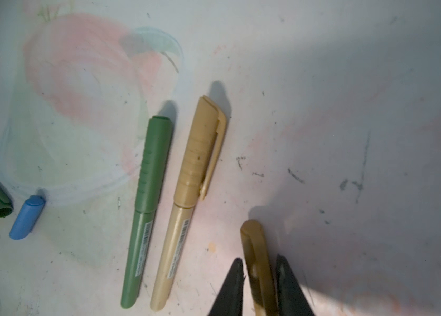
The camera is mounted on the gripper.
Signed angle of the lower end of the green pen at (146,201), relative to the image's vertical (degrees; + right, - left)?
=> -11
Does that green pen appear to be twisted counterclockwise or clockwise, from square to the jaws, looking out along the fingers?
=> Clockwise
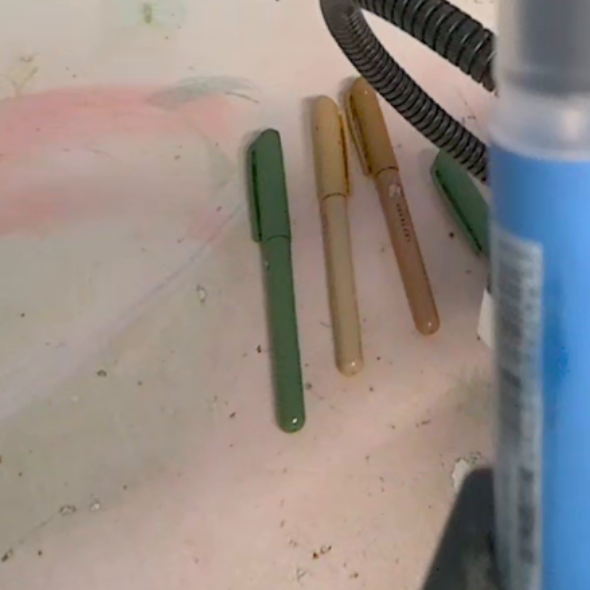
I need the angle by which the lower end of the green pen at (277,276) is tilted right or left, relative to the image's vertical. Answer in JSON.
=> {"direction": "right", "degrees": 6}
